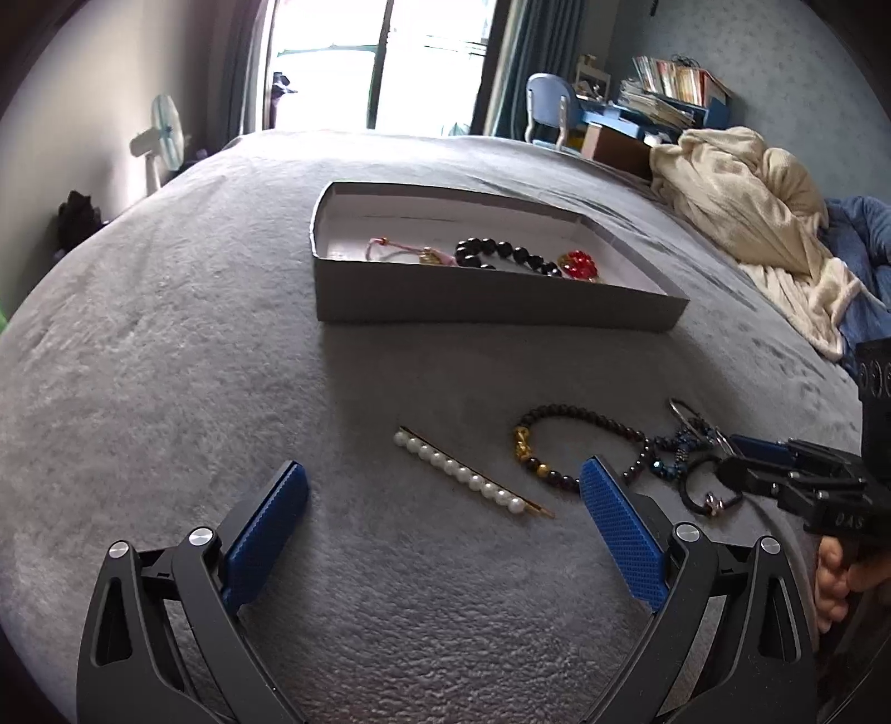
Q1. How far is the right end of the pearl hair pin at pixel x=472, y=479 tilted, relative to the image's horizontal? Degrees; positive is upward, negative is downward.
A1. -30

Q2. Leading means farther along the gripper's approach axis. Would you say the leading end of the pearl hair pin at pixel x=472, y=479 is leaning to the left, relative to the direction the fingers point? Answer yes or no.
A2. Yes.

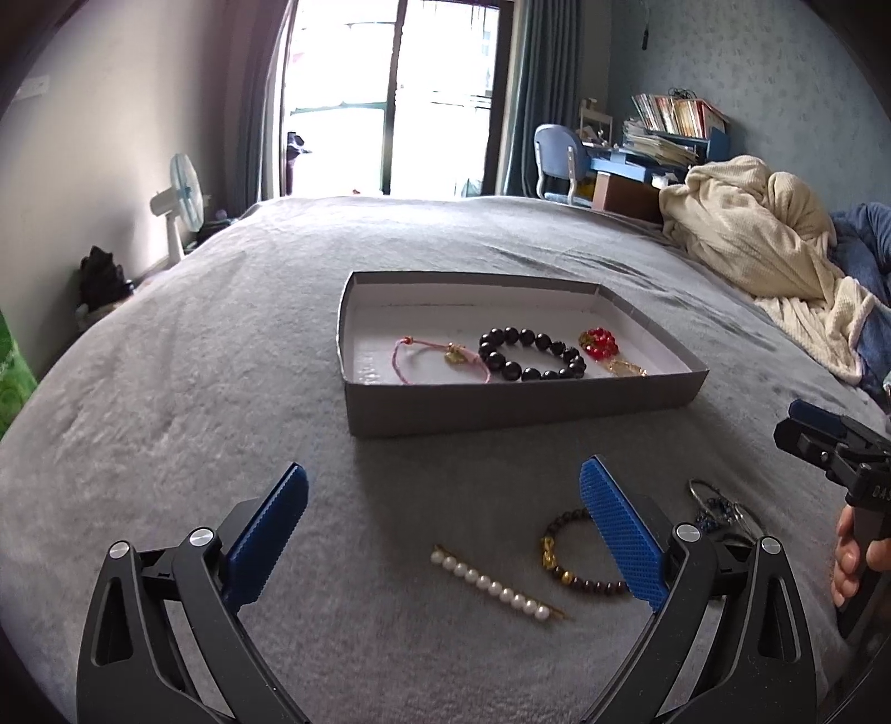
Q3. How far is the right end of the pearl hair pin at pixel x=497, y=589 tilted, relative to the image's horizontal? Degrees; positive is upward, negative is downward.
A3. -28

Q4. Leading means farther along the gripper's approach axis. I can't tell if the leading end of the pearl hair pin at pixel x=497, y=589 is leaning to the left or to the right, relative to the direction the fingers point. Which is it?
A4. To the left.

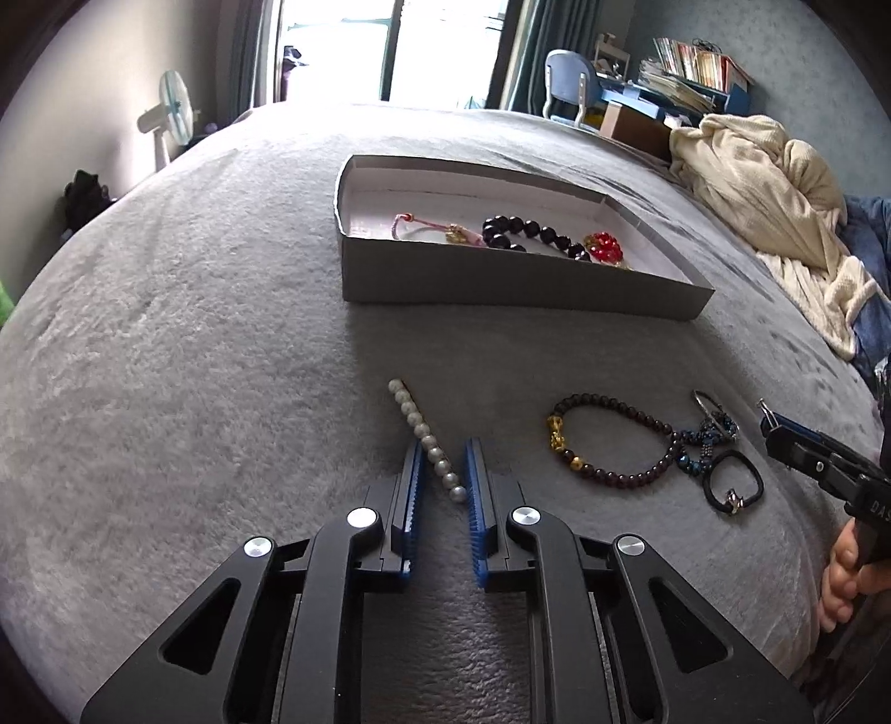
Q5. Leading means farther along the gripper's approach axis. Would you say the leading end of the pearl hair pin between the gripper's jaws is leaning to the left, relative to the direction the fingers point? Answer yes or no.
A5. Yes.

